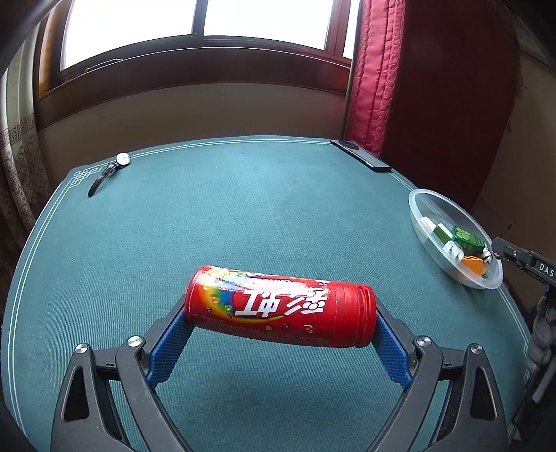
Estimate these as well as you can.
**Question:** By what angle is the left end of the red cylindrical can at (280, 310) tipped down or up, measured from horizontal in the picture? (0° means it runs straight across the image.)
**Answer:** 8 deg up.

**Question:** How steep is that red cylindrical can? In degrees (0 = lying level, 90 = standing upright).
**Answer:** 6 deg.

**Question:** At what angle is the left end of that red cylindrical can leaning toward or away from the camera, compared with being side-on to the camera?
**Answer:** 1 deg away from the camera.

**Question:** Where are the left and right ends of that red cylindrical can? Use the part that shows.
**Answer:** (186, 292) and (375, 318)

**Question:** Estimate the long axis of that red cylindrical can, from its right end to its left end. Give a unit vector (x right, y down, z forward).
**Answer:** (-0.99, -0.12, 0.08)

